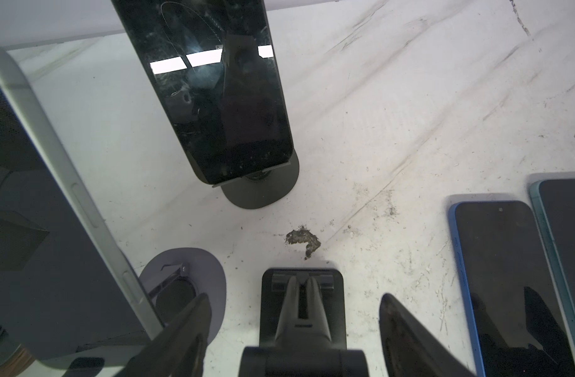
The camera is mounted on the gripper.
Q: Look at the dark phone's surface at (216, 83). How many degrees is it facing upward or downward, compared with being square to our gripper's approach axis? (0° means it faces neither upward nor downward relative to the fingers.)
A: 2 degrees downward
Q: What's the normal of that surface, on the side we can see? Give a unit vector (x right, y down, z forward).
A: (0.18, 0.48, -0.86)
